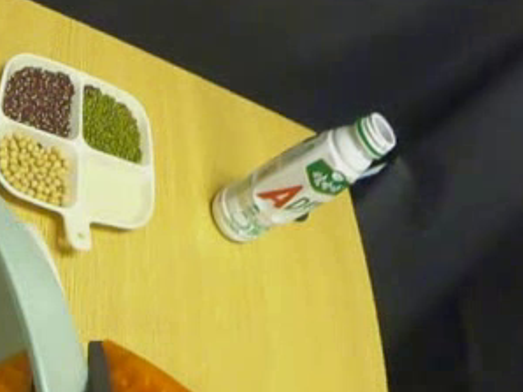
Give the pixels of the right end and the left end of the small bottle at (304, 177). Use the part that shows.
(389, 126) and (217, 225)

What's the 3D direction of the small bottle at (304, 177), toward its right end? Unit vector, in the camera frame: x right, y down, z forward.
(0.76, -0.47, -0.45)

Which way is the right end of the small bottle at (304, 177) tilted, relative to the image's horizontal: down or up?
Up

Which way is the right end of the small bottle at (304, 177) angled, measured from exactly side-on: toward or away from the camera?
Toward

